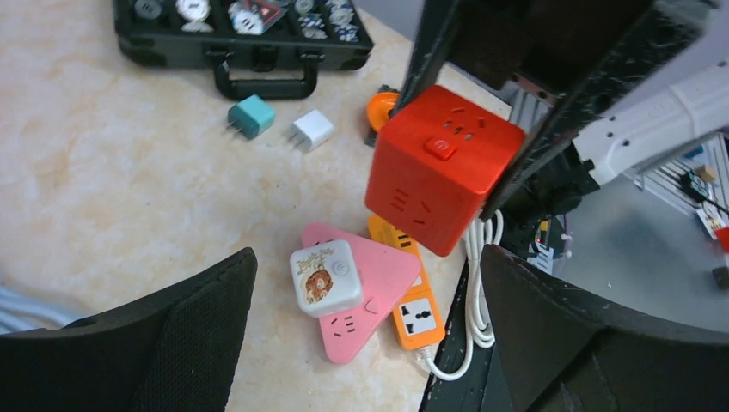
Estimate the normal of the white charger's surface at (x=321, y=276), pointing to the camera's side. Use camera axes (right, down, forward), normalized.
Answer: (-0.03, -0.38, -0.92)
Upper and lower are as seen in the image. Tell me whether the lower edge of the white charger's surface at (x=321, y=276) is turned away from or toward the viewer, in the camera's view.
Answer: toward
